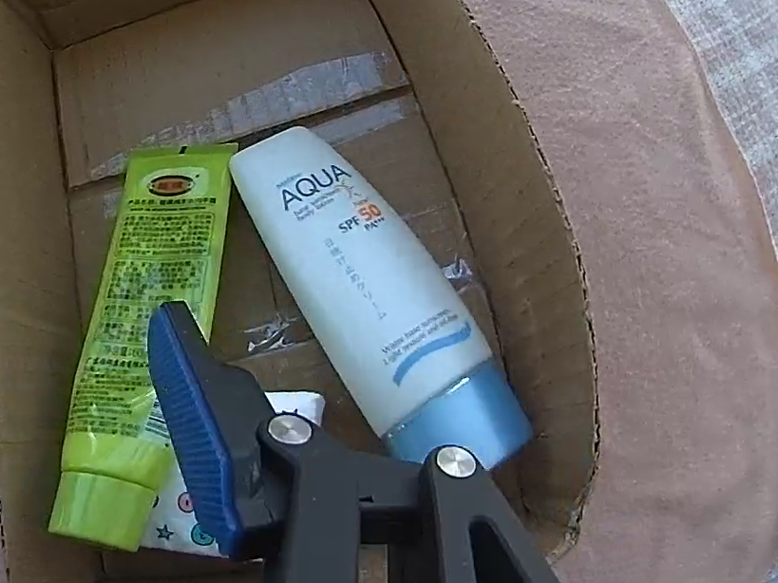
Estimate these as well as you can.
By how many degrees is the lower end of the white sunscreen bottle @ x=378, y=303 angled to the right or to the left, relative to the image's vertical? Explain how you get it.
Ends: lower x=481, y=478; upper x=255, y=136
Result: 33 deg right
